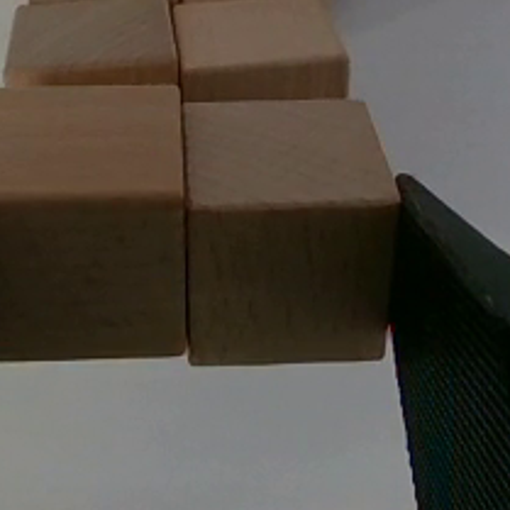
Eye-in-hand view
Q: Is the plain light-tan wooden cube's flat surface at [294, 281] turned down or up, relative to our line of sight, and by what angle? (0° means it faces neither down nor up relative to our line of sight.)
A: 37 deg down
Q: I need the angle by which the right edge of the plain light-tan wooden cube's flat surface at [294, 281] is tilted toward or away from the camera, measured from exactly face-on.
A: 7 deg away
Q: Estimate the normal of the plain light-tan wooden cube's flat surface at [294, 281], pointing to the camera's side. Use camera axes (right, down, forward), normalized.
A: x=0.07, y=0.58, z=-0.81
